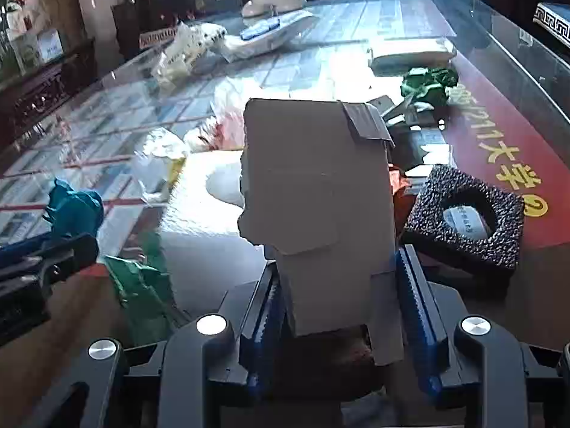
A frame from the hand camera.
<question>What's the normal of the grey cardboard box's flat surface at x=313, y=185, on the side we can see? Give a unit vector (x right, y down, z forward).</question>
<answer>(0.05, 0.09, -0.99)</answer>
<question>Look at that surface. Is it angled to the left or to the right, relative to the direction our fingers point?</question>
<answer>to the right</answer>
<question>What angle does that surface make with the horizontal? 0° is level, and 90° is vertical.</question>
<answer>57°</answer>
